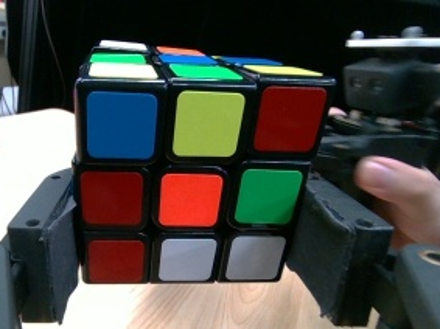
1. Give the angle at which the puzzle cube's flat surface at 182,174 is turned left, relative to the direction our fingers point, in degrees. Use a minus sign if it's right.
-3
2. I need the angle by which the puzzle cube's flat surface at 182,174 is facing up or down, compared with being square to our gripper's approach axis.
Down by 7°
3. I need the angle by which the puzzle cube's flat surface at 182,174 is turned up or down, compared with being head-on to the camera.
Down by 23°
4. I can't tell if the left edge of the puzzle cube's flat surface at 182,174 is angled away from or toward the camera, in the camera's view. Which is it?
Toward
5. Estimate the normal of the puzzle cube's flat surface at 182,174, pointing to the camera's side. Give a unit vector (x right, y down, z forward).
x=0.25, y=0.36, z=-0.90
